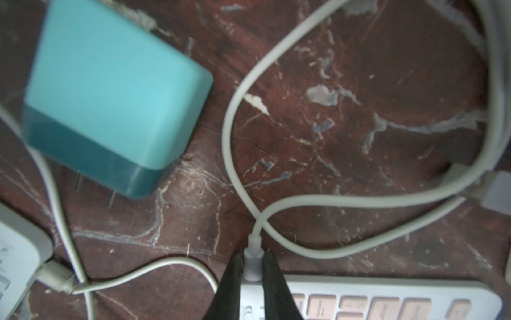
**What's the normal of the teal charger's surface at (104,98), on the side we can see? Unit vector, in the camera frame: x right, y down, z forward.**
(0.04, 0.28, -0.96)

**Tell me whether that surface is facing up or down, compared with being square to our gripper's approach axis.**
up

